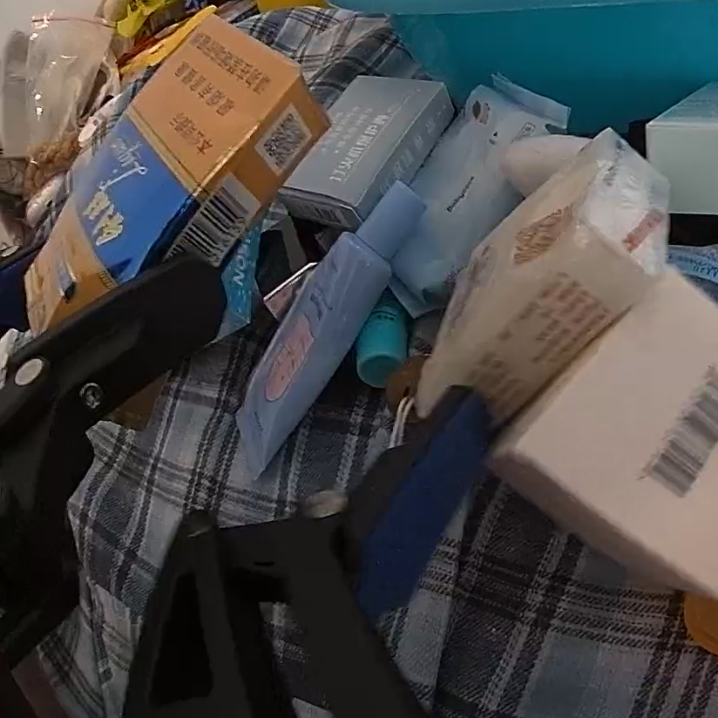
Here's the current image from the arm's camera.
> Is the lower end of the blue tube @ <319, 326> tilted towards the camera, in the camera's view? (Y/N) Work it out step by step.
Ends: lower <240, 468>; upper <414, 192>
Axis, upper to lower (right, down, forward): (-0.56, 0.77, 0.30)
Result: N
